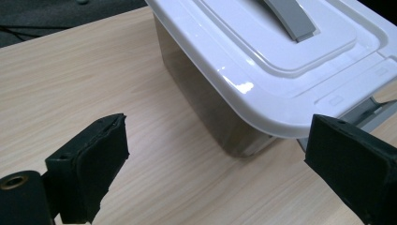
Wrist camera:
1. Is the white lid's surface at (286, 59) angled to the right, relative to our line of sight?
Yes.
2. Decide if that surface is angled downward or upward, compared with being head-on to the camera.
Upward.
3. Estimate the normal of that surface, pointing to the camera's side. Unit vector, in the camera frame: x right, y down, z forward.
[0.09, -0.48, -0.87]
